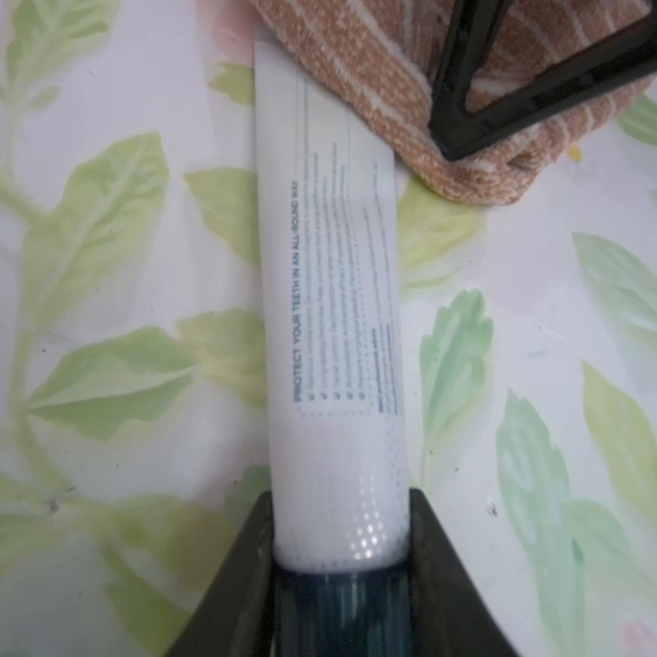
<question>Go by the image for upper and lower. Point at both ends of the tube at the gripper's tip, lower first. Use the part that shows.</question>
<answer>column 358, row 572 and column 307, row 36</answer>
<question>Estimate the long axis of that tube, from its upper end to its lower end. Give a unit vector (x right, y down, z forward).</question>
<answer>(0.09, 0.93, -0.35)</answer>
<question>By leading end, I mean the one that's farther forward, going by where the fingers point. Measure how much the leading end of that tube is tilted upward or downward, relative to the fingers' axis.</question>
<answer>38 degrees up</answer>
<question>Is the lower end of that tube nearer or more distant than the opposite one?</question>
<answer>Nearer</answer>
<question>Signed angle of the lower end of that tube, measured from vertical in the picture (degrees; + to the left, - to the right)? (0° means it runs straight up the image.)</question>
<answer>-5</answer>
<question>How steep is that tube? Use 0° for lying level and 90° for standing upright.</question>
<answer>8 degrees</answer>
